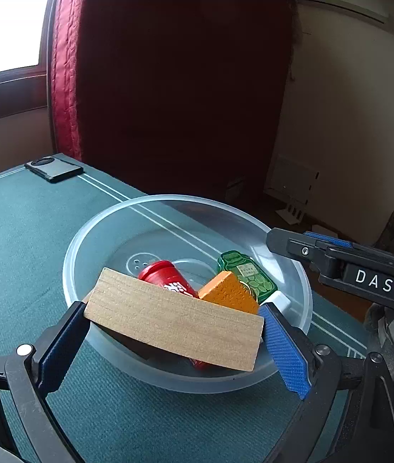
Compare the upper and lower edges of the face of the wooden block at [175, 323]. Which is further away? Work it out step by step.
Normal (right, down, forward): (0.09, -0.64, -0.76)
Result: Upper.

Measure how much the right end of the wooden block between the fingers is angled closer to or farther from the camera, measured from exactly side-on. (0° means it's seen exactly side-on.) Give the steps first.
Ends: right [260, 346]; left [92, 291]
Axis, left to right (right, down, forward): (0.96, 0.26, -0.10)
Result: Closer by 5°.

